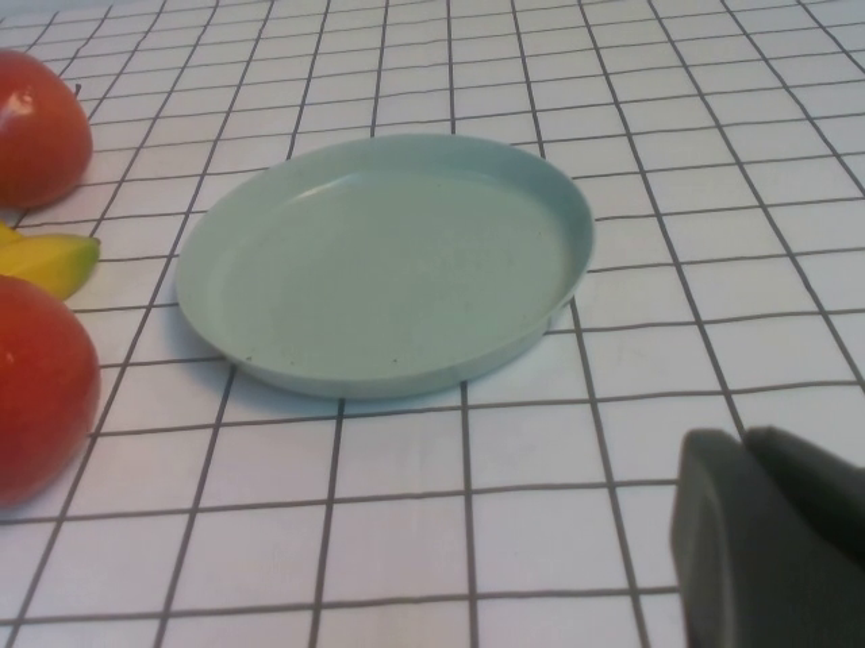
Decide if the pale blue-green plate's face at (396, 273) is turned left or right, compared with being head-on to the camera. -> Left.
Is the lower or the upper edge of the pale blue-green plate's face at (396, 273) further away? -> Upper.
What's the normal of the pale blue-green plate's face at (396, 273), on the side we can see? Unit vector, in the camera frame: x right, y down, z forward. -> x=-0.08, y=-0.75, z=-0.65
